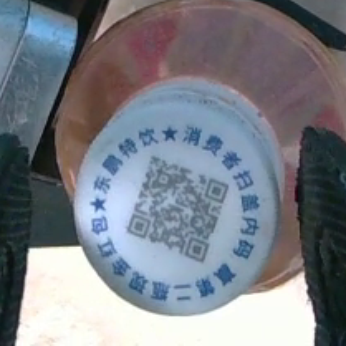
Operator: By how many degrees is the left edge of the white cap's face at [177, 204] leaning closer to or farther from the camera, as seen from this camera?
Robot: Farther by 1 degree.
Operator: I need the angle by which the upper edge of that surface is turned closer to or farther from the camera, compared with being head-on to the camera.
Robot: Closer by 16 degrees.
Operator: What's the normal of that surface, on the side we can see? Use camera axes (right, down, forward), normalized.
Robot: x=-0.02, y=0.23, z=-0.97
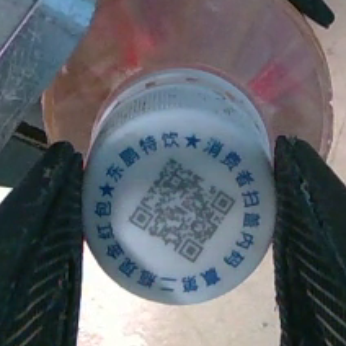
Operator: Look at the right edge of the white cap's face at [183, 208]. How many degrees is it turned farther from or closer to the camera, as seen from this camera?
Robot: Farther by 2 degrees.
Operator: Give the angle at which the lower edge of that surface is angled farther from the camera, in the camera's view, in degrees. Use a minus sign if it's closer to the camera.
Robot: 23
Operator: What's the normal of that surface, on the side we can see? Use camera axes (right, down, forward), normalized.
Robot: x=0.02, y=0.35, z=-0.94
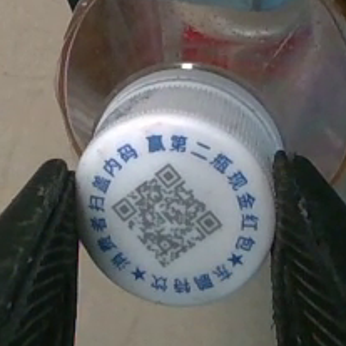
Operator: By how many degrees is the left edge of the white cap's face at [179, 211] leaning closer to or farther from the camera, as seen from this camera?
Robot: Farther by 7 degrees.
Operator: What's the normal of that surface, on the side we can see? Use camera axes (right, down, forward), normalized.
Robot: x=-0.11, y=0.50, z=-0.86
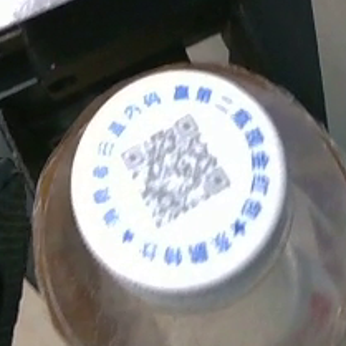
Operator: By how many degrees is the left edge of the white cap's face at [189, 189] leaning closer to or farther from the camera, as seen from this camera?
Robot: Farther by 3 degrees.
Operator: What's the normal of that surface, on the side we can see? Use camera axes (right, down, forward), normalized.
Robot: x=-0.08, y=-0.23, z=-0.97
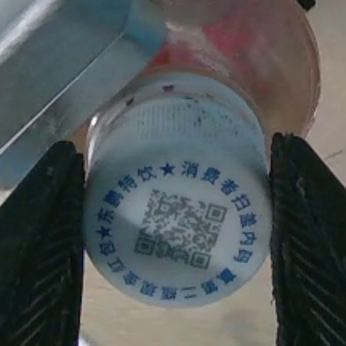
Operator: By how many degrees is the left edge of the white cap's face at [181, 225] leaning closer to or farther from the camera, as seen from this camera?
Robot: Closer by 5 degrees.
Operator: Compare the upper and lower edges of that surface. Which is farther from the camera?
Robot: Lower.
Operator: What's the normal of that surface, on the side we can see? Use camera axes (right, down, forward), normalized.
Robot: x=0.06, y=0.50, z=-0.86
